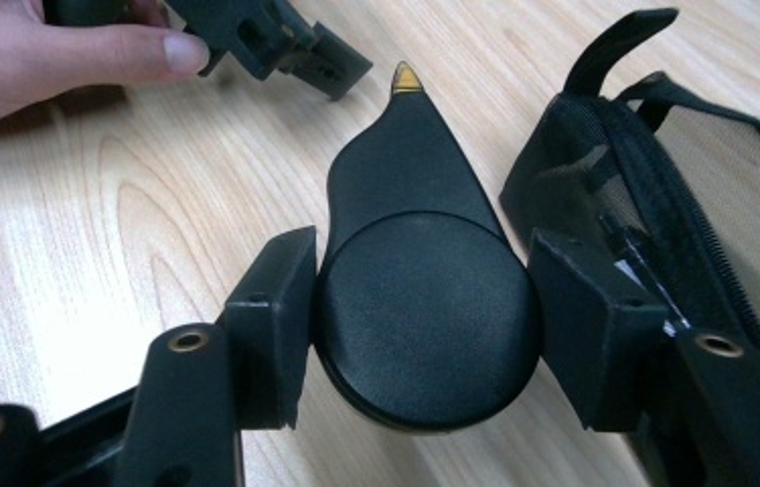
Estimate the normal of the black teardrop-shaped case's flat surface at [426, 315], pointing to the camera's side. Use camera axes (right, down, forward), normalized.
(0.01, -0.42, -0.91)
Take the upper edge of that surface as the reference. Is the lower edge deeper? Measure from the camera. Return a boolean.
False
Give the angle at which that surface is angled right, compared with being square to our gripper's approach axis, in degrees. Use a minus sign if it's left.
0
